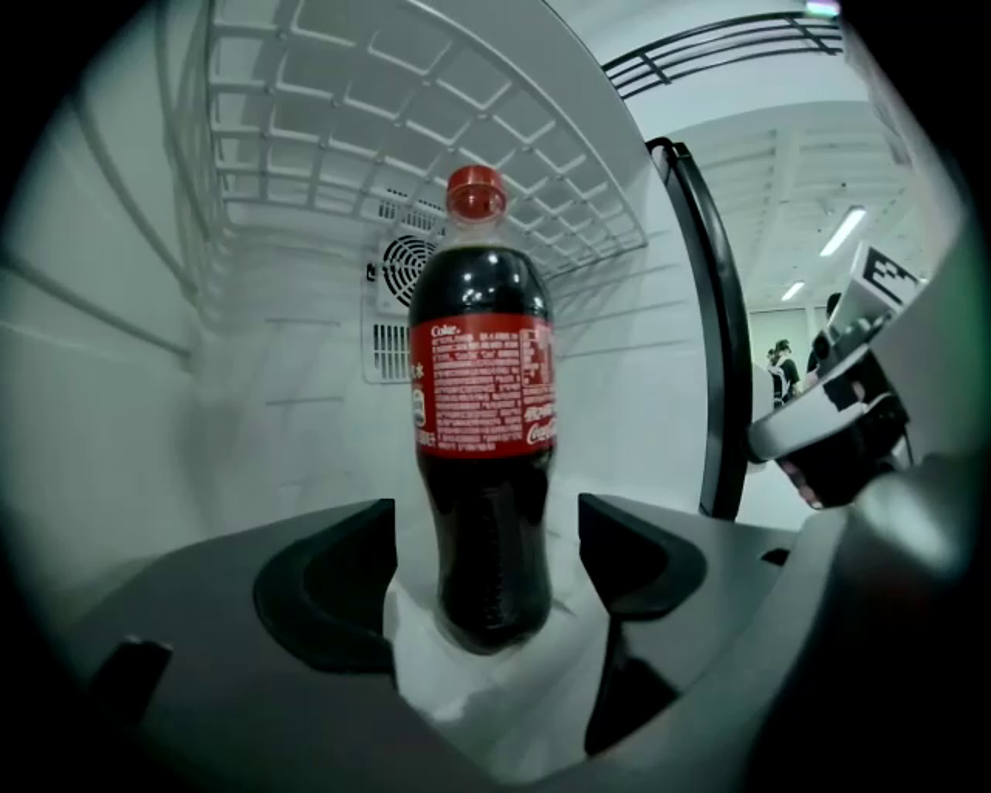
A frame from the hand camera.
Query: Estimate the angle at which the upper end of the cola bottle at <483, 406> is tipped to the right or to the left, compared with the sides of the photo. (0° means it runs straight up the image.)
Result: To the left by 3 degrees.
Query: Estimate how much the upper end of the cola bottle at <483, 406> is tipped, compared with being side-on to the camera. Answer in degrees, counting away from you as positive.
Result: 5
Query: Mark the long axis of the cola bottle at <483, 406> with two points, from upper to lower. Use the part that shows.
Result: <475, 166> and <497, 652>
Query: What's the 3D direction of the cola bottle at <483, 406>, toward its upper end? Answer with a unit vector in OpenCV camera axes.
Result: (-0.05, -1.00, 0.07)
